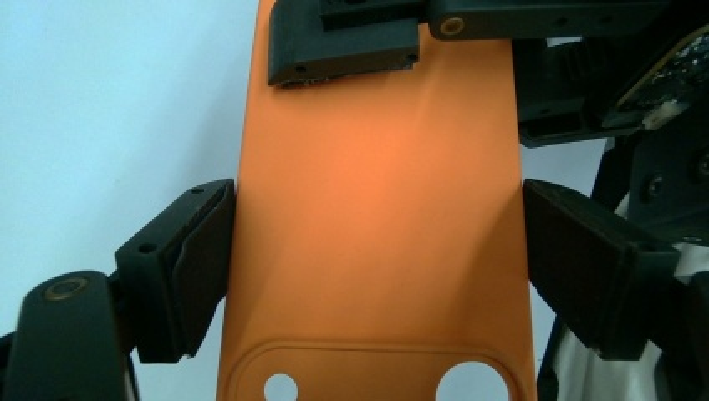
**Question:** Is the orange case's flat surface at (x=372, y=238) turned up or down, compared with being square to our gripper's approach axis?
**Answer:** Up

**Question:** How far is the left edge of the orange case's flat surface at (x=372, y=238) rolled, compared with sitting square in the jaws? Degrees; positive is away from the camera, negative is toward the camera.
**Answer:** 1

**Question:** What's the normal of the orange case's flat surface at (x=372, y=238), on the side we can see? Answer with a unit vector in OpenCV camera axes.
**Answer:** [-0.01, -0.15, -0.99]

